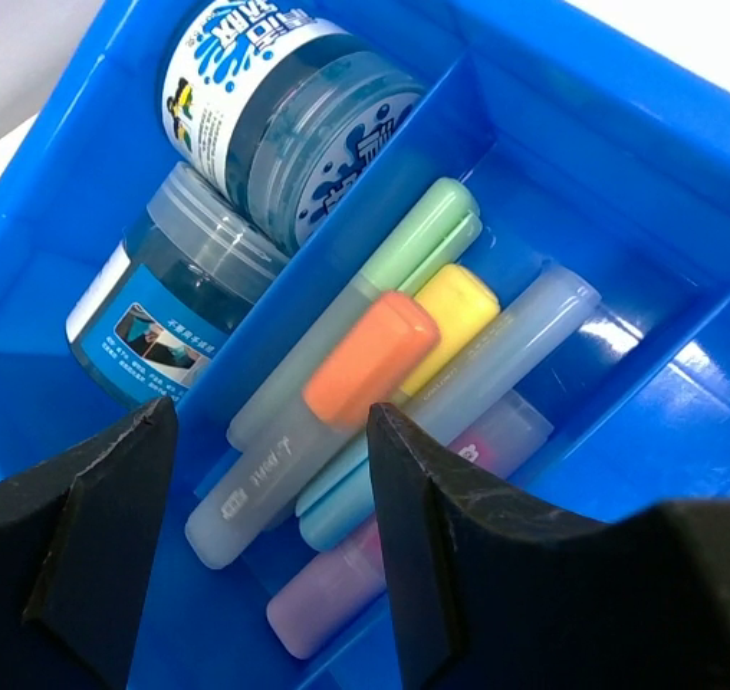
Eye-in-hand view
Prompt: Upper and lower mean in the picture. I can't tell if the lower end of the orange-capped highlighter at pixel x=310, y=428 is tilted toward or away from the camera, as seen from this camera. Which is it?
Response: Away from the camera.

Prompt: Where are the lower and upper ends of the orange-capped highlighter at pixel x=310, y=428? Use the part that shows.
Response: x=198, y=557 and x=417, y=303

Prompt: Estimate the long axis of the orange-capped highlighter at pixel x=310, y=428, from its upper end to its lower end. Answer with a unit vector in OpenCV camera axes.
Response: x=-0.62, y=0.74, z=0.27

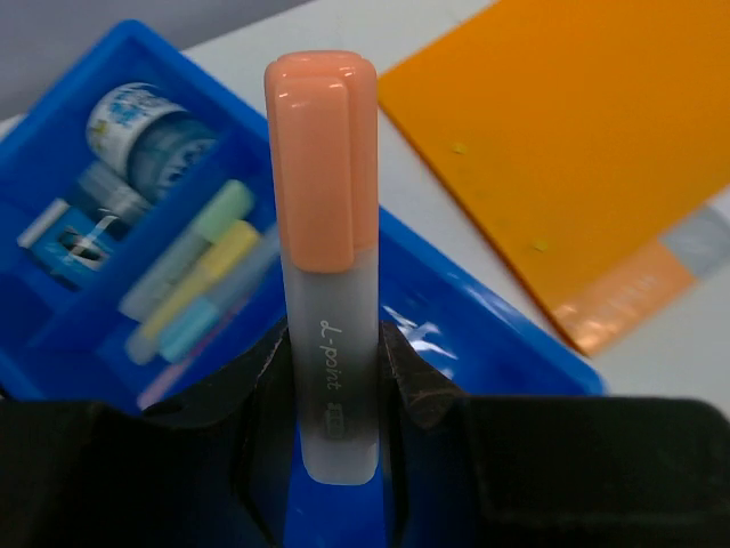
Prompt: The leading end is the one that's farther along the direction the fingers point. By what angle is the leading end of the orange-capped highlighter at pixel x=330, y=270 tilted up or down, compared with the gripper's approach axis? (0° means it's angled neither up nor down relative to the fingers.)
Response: 66 degrees up.

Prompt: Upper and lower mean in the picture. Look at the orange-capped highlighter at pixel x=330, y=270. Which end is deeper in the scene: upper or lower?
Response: The lower end.

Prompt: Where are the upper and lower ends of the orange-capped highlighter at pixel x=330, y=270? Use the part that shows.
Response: x=320, y=51 and x=342, y=485

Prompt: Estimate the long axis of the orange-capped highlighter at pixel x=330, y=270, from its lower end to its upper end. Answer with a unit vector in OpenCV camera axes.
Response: x=-0.01, y=-0.89, z=-0.45

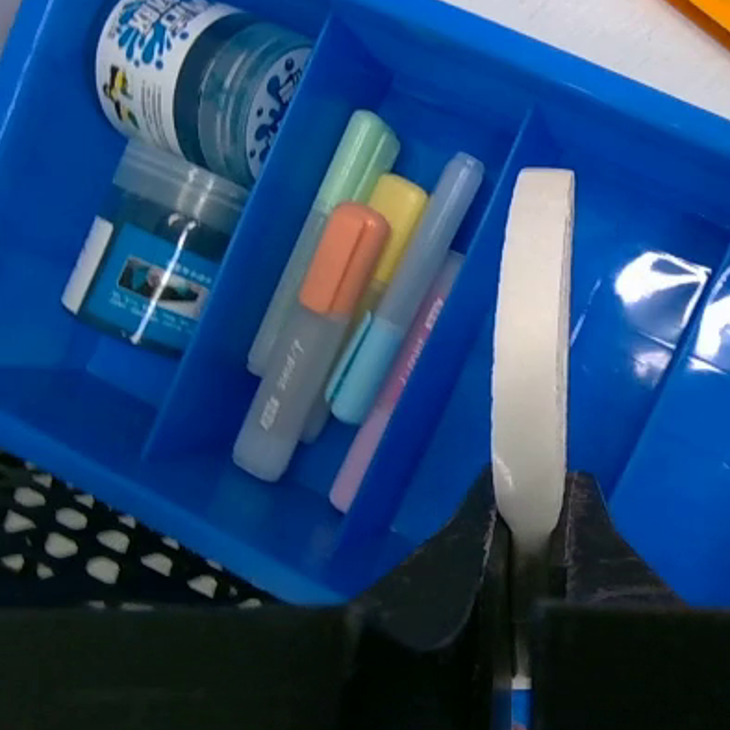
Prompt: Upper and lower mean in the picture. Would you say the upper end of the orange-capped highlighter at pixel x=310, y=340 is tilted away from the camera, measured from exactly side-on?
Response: No.

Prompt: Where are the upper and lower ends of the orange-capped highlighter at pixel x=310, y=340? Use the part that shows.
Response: x=368, y=207 and x=251, y=475

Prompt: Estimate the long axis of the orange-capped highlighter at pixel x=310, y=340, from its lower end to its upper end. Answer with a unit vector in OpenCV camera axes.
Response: x=0.40, y=-0.89, z=-0.22

